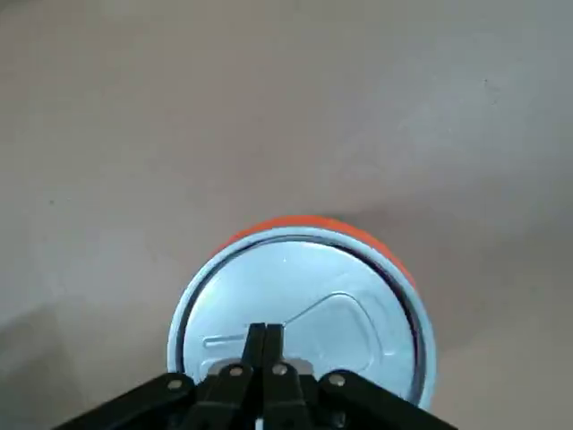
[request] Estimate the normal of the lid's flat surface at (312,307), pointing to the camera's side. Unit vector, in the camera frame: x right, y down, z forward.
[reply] x=-0.08, y=-0.01, z=-1.00
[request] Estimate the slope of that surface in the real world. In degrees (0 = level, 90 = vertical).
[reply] 1 degree.
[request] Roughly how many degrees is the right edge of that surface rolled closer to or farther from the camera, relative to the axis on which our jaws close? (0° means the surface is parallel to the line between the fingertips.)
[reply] 4 degrees closer.
